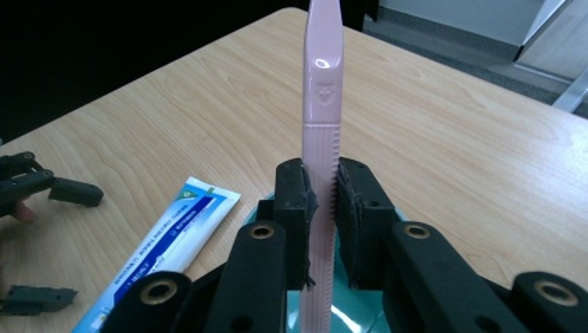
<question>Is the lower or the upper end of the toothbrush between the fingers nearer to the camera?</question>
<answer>upper</answer>
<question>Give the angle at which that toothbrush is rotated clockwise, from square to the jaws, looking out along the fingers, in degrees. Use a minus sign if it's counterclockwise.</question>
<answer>-1</answer>
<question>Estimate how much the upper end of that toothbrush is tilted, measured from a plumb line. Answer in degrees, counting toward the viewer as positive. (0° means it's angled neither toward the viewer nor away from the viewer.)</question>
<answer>-38</answer>
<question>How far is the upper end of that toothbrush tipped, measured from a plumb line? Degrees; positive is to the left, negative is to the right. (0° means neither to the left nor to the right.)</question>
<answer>-3</answer>
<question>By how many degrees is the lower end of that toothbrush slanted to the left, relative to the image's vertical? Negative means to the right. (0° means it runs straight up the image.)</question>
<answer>0</answer>
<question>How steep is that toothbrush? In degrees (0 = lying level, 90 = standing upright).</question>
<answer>52 degrees</answer>
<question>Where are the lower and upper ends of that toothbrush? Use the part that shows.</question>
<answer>322,332 and 324,0</answer>
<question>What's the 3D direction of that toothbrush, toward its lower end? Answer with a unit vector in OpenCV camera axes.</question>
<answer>[0.01, 0.97, 0.23]</answer>
